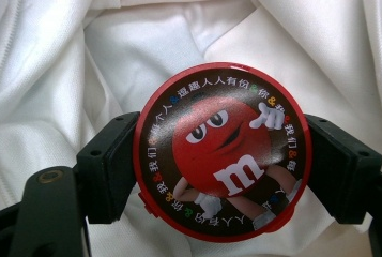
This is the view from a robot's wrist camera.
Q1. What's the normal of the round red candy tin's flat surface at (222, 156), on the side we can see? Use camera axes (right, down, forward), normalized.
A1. [-0.05, -0.08, -1.00]

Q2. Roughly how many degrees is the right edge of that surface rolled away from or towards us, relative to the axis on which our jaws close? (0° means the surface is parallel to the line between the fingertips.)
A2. 0 degrees

